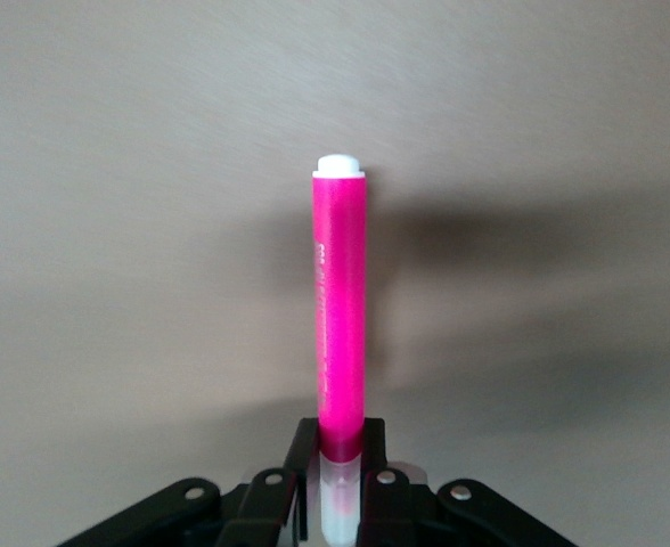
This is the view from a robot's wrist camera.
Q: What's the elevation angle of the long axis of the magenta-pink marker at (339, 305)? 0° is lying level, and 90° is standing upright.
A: 3°
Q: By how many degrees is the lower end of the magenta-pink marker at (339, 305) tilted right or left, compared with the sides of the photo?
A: 0°
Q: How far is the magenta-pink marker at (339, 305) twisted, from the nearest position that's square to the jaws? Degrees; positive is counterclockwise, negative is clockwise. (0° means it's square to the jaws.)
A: -2
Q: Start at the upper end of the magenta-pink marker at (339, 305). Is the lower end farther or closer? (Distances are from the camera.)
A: Farther
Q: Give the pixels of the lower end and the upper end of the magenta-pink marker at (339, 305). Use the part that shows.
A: (341, 462) and (338, 155)
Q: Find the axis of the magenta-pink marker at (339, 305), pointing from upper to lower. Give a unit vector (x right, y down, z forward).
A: (0.01, 0.97, 0.25)
